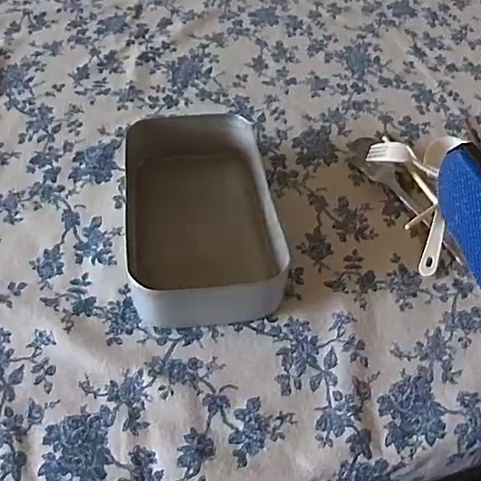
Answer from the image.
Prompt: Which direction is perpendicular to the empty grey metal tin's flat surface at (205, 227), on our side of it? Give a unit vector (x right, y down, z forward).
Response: [0.04, -0.63, -0.78]

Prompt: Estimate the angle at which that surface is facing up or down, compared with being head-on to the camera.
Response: 40° up

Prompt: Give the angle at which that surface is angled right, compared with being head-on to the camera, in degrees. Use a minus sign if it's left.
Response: 0

